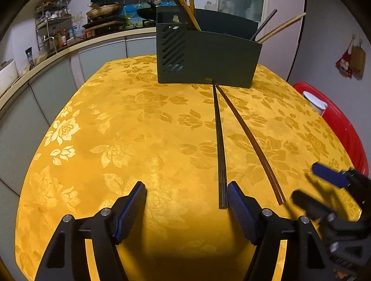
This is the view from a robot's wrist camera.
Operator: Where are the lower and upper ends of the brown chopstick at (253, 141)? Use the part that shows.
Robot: (282, 204) and (215, 83)
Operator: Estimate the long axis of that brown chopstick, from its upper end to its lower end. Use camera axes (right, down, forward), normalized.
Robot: [0.15, 0.73, -0.67]
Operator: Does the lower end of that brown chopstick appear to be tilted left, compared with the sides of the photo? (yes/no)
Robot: No.
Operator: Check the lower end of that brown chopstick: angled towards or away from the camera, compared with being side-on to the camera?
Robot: Towards.
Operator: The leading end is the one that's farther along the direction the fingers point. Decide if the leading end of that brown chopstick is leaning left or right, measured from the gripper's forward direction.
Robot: Left.
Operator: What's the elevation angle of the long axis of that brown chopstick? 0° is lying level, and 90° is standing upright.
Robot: 0°.
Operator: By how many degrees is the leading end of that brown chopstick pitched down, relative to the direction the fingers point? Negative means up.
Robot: -35
